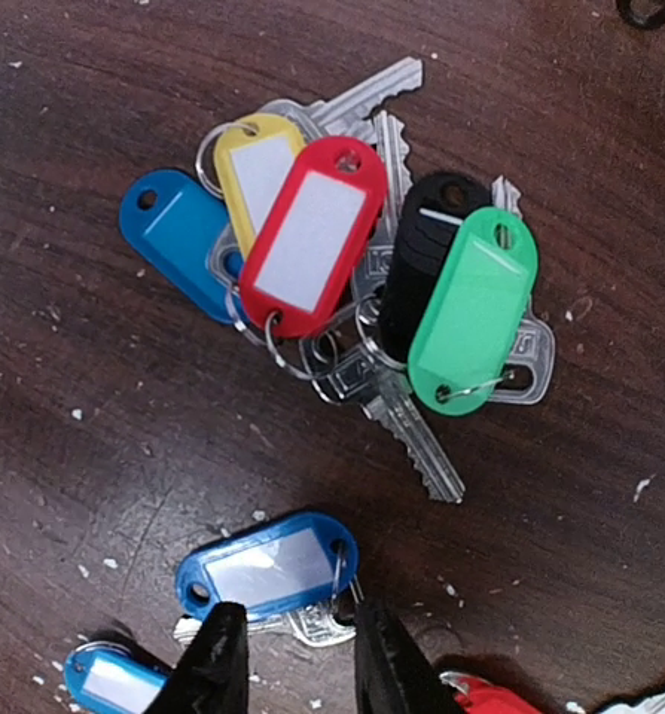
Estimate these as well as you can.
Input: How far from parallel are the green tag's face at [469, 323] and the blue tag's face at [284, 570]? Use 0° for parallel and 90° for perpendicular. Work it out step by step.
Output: Normal (right, down, forward): [0.11, -0.06, -0.99]
Other normal: [-0.05, -0.01, -1.00]
Result: 10°.
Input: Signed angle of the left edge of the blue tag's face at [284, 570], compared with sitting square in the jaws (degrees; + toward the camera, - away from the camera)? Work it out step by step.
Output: Normal (right, down, forward): [-0.05, -0.01, -1.00]
Line between the fingertips: [1.00, -0.02, 0.07]
Result: -7
